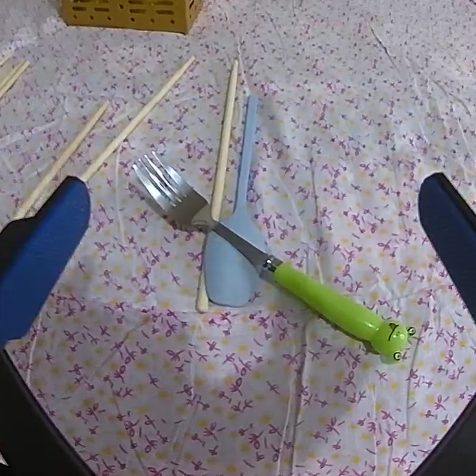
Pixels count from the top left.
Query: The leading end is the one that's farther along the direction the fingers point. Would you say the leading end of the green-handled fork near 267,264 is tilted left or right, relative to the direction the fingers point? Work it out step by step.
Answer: Ends: left 133,164; right 411,346
Axis, right to left (right, down, forward): x=-0.75, y=-0.54, z=0.39
Fingers: x=0.03, y=-0.65, z=0.76
Result: left
